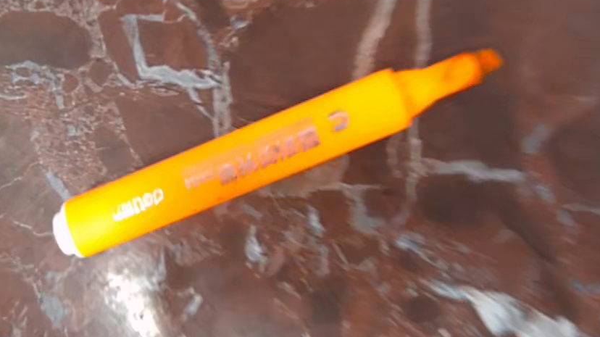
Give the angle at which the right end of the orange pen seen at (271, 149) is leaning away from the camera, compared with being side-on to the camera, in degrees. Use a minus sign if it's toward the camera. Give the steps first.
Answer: Ends: right (498, 51); left (56, 242)
Axis, left to right (right, down, forward): x=0.93, y=-0.37, z=0.00
Result: -3
